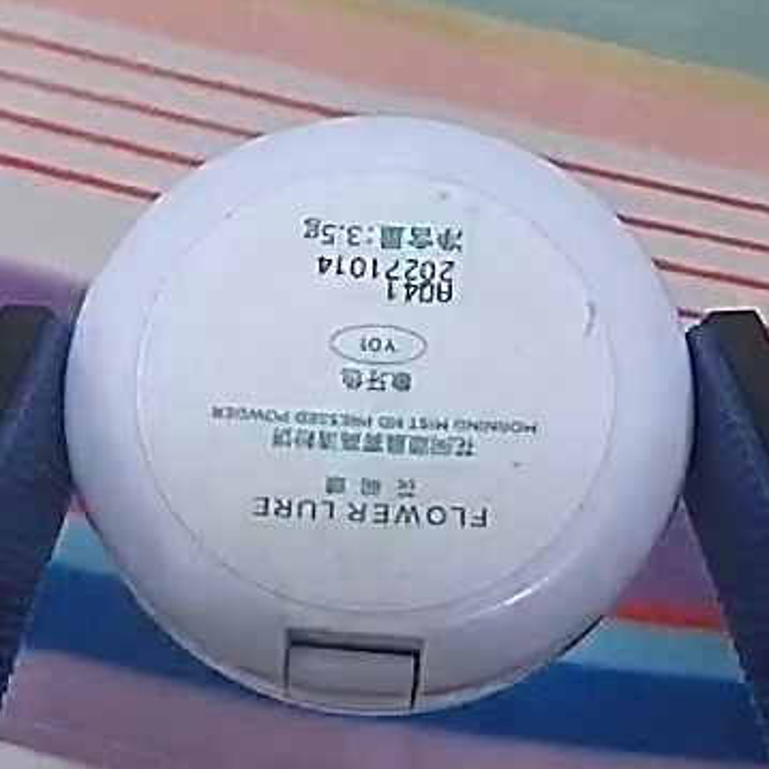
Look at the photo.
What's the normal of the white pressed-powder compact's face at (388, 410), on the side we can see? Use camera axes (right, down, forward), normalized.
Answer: x=0.07, y=-0.30, z=-0.95
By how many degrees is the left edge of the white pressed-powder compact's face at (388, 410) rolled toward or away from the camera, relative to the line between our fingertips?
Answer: 2° toward
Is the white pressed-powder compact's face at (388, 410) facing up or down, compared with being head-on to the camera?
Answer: Up
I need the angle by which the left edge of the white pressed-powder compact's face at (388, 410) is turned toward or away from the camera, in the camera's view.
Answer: 4° toward
